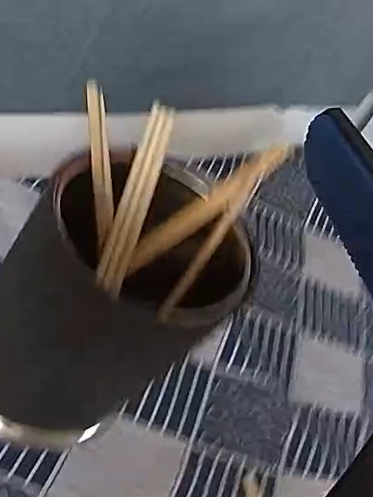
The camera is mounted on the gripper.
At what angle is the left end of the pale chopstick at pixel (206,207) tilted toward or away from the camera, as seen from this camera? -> Away by 7 degrees.
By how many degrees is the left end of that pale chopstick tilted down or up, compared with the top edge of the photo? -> Down by 36 degrees.
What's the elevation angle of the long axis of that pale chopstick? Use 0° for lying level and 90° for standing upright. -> 57 degrees.
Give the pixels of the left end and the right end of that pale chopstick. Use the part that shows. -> (122,265) and (286,144)
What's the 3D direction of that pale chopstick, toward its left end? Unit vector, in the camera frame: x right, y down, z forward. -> x=-0.80, y=0.57, z=0.18
